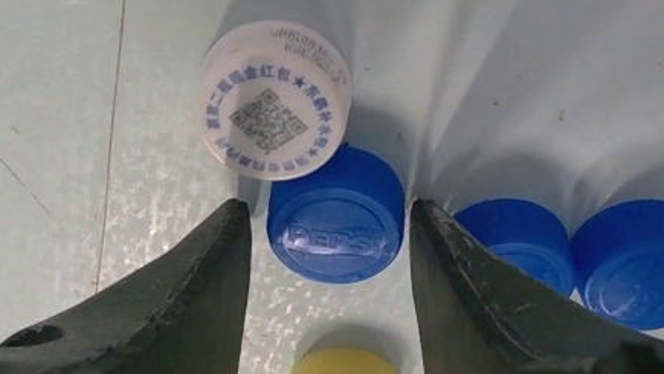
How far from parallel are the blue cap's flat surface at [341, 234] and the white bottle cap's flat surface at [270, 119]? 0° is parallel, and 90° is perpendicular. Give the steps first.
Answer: Normal (right, down, forward): x=-0.02, y=0.53, z=-0.85
Other normal: x=-0.06, y=0.62, z=-0.78
Result: 6 deg
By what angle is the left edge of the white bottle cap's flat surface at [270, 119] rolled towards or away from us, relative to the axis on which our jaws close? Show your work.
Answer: Normal (right, down, forward): x=-0.06, y=0.62, z=-0.78
Line between the fingertips: x=1.00, y=-0.01, z=-0.01
Result: 3 deg away from us
